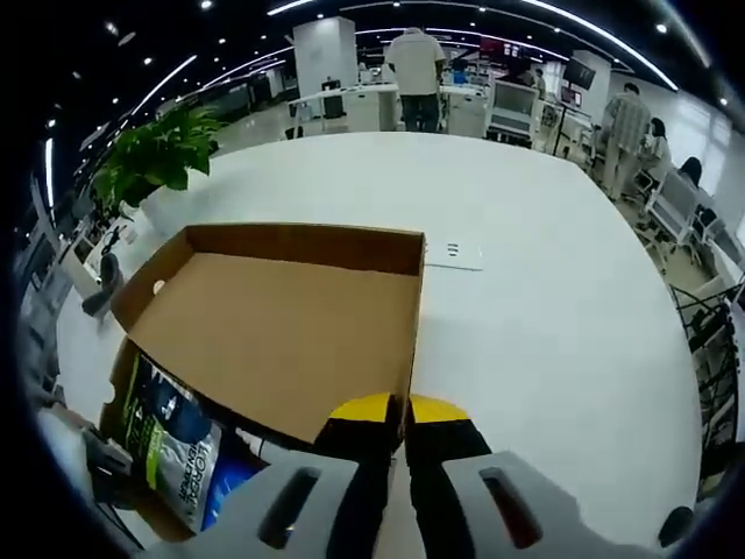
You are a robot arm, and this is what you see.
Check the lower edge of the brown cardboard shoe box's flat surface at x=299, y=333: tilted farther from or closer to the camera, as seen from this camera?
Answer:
closer
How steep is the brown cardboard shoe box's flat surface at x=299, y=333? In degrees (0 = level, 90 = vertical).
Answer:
4 degrees
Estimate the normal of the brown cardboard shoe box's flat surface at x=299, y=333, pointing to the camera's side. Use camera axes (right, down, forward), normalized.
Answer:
x=-0.06, y=-0.70, z=-0.71
